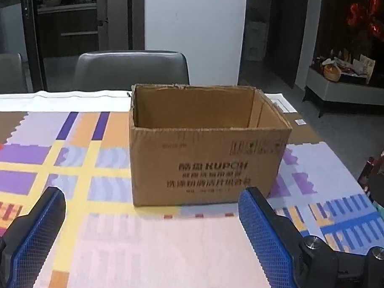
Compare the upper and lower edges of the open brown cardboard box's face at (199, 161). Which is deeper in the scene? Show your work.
Normal (right, down, forward): x=0.14, y=0.60, z=-0.79
Result: the lower edge

